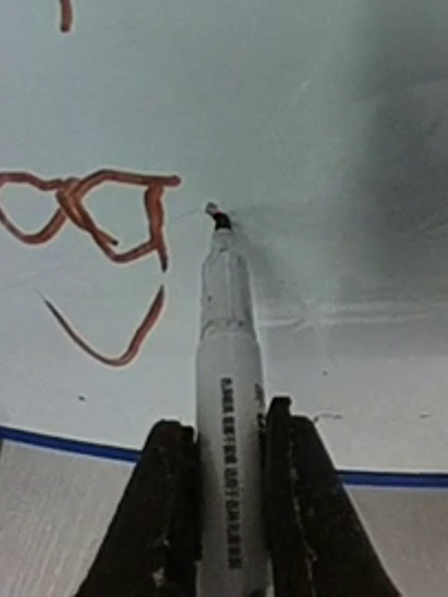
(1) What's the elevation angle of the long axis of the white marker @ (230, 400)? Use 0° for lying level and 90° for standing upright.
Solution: 36°
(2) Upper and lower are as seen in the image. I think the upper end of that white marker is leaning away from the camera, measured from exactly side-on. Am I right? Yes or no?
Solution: yes
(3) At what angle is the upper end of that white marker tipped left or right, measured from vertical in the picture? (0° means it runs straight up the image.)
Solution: left by 1°
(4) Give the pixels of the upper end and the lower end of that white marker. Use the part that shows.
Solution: (225, 204) and (235, 596)
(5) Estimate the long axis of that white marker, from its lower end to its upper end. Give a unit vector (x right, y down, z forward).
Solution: (-0.01, -0.63, 0.78)
